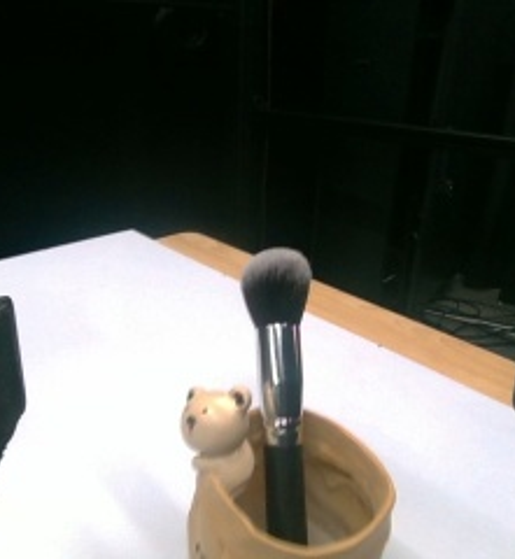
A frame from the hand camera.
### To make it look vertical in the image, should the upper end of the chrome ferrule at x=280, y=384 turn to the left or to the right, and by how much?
turn it to the right by 2°

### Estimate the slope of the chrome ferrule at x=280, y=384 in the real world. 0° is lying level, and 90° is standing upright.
53°

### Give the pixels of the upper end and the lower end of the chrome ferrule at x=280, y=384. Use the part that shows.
x=278, y=324 and x=283, y=446

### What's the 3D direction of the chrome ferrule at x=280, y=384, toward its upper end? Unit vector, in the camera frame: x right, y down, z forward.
(-0.03, -0.97, 0.22)

